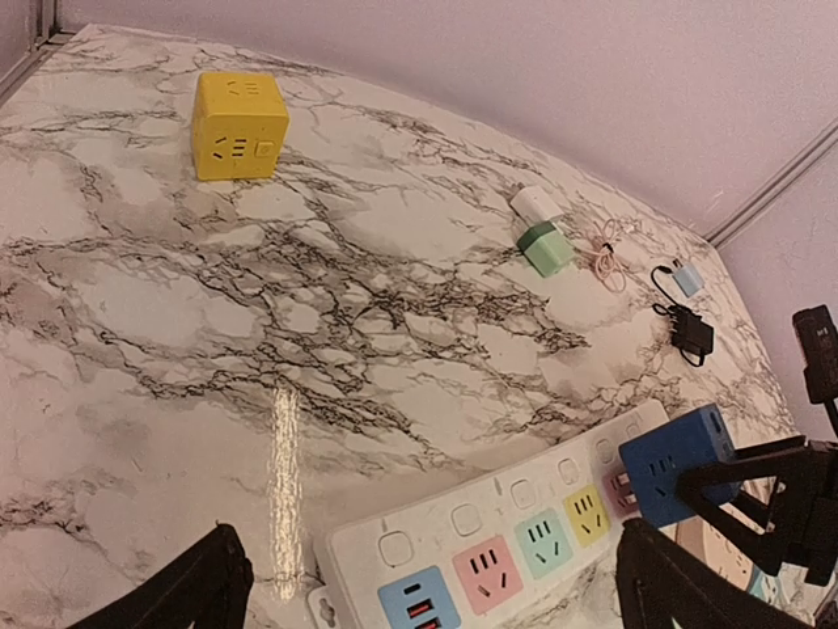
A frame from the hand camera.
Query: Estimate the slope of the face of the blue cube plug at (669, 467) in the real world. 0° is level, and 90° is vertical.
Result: 77°.
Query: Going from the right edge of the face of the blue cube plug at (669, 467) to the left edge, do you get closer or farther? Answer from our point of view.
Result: Farther.
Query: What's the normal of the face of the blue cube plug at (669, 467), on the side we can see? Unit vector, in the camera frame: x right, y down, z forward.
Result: (-0.74, -0.13, -0.66)
